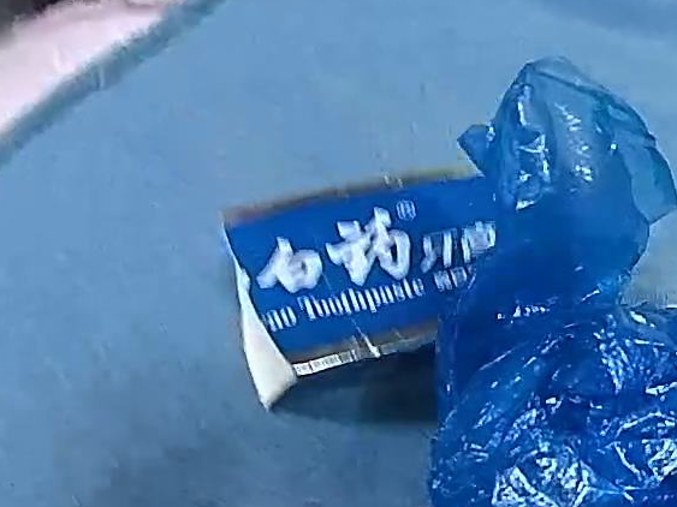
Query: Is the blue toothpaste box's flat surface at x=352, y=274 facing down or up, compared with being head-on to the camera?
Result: up
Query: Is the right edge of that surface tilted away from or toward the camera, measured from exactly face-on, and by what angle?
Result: 0°
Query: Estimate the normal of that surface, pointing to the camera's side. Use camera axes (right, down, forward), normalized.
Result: x=-0.01, y=-0.59, z=-0.80
